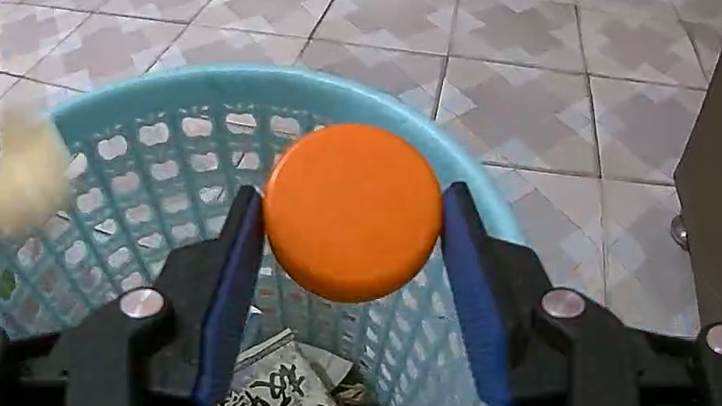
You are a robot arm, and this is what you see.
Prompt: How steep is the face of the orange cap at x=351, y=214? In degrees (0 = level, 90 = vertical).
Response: 21 degrees

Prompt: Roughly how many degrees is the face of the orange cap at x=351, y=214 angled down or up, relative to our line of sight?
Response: up by 19 degrees

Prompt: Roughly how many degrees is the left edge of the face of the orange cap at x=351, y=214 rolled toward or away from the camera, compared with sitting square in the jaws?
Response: toward the camera by 2 degrees

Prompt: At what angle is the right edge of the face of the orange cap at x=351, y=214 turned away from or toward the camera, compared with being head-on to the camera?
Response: away from the camera by 2 degrees

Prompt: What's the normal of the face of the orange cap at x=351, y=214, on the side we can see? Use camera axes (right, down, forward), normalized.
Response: x=0.05, y=-0.35, z=-0.94

